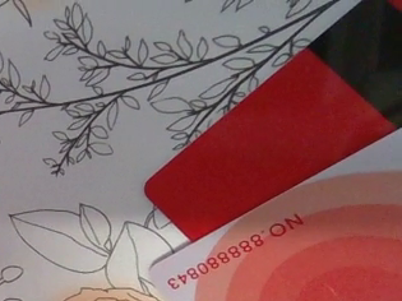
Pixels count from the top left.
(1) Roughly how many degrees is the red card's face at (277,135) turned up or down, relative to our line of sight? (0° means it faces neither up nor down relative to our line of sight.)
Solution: 6° down
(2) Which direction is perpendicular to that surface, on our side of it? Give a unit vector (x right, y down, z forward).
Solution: x=-0.04, y=0.12, z=-0.99
